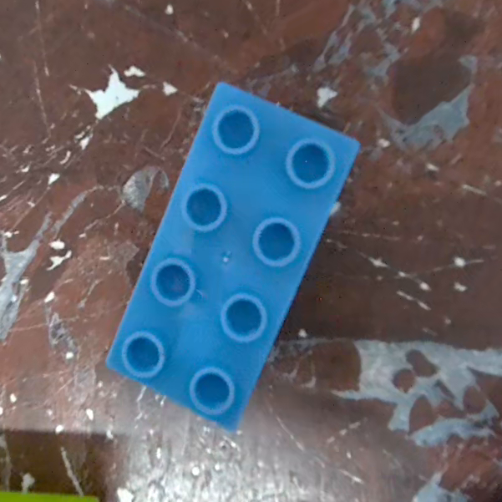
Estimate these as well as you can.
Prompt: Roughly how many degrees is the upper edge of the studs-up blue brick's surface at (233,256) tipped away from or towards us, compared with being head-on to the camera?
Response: Towards by 6 degrees.

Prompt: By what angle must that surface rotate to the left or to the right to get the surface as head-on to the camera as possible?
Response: Turn it right by 4 degrees.

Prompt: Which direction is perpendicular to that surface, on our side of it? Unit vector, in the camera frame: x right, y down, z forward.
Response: [-0.04, 0.10, -0.99]

